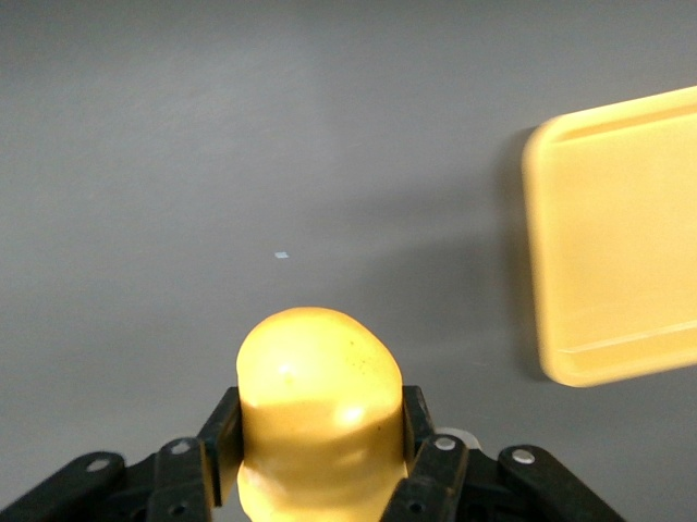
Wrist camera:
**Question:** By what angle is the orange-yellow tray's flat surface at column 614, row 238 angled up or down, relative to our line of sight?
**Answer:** 16° down.

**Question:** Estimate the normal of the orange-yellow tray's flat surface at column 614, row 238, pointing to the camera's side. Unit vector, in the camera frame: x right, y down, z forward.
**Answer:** x=0.04, y=0.28, z=-0.96

